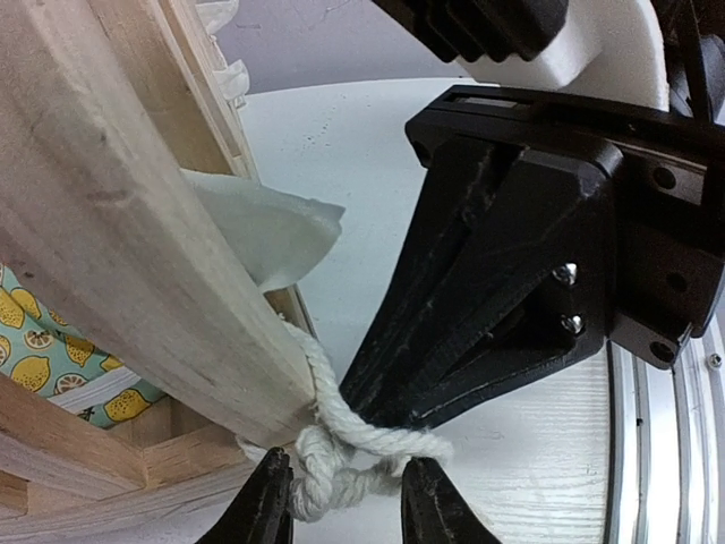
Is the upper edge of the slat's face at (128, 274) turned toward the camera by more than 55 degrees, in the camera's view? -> No
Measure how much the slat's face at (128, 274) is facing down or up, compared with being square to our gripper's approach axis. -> Down by 21 degrees
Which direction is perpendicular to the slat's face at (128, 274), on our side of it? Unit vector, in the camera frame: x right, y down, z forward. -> (0.40, 0.67, -0.62)
